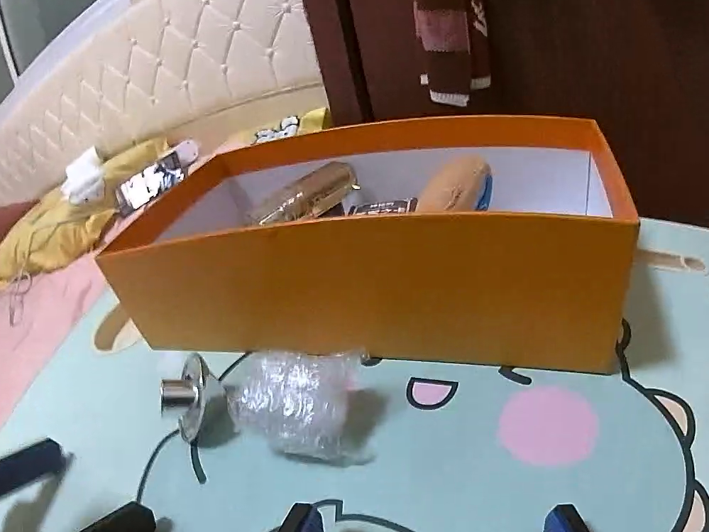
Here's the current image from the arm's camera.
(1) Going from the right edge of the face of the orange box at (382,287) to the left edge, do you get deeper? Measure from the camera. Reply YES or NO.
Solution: YES
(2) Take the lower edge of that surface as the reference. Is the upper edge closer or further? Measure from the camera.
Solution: Closer.
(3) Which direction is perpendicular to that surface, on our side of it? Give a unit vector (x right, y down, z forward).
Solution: (-0.29, 0.60, -0.75)
